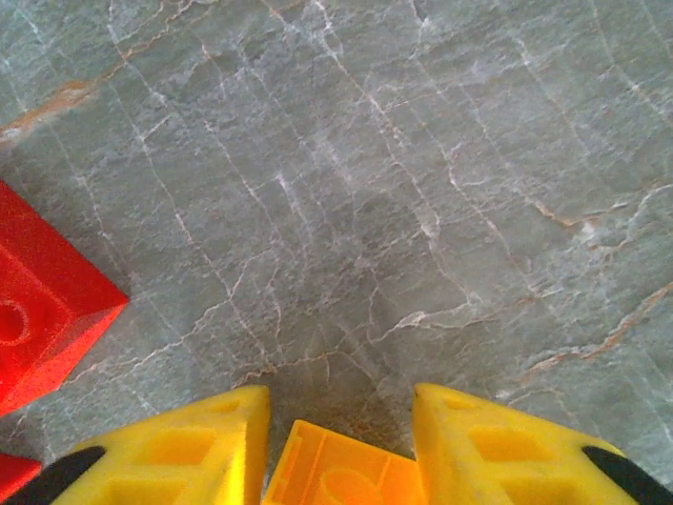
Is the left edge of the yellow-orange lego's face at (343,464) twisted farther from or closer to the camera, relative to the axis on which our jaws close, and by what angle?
0°
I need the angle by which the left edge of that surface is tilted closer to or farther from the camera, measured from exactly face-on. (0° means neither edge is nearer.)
0°
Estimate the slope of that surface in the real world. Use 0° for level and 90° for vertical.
23°
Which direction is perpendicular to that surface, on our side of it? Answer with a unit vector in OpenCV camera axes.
[-0.01, -0.33, -0.94]
